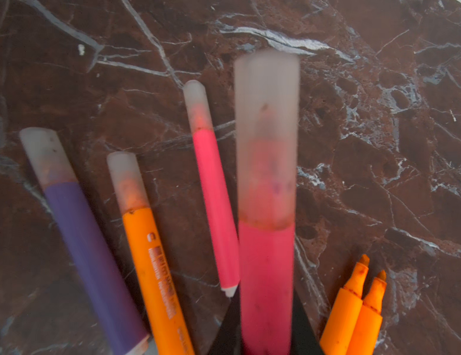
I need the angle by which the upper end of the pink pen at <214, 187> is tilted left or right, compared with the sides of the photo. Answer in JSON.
{"direction": "left", "degrees": 11}
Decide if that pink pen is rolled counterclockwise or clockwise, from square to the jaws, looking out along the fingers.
Counterclockwise
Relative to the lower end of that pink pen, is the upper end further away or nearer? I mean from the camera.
Further away
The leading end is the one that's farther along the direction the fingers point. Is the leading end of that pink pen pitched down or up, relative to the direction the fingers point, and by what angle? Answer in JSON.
{"direction": "up", "degrees": 52}
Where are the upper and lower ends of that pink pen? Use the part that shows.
<192, 80> and <236, 295>
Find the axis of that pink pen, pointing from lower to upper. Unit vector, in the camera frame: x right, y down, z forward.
(-0.22, -0.95, 0.23)
